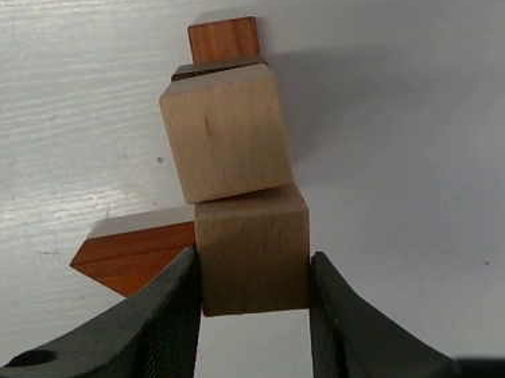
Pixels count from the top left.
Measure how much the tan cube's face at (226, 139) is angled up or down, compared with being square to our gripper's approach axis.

Up by 30 degrees

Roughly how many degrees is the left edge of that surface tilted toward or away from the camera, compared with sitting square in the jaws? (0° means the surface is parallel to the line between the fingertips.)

Toward the camera by 1 degree

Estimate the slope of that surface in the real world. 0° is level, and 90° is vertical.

4 degrees

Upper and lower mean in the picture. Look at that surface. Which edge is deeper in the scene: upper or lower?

The lower edge

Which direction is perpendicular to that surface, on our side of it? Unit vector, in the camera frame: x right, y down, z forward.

x=-0.03, y=0.34, z=-0.94

